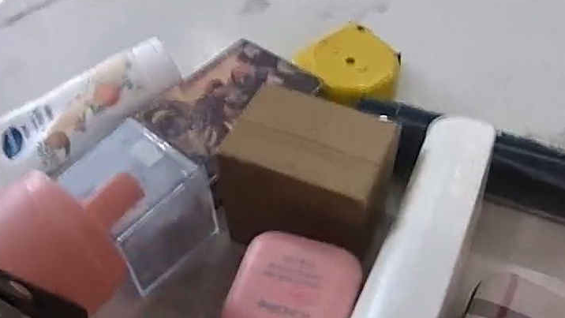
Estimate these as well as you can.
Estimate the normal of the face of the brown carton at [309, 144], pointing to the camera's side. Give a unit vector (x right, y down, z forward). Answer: [-0.03, -0.65, -0.76]
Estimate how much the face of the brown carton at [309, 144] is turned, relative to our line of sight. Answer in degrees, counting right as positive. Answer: 0
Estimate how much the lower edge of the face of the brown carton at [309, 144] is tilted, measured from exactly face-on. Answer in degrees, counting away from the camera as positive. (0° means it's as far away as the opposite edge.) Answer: -42
